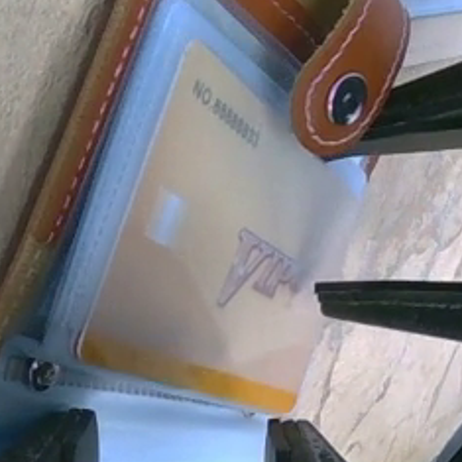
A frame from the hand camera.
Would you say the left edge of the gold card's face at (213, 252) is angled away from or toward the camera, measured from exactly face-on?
toward
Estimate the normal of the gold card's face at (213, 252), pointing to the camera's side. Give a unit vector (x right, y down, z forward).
[0.79, 0.25, -0.56]
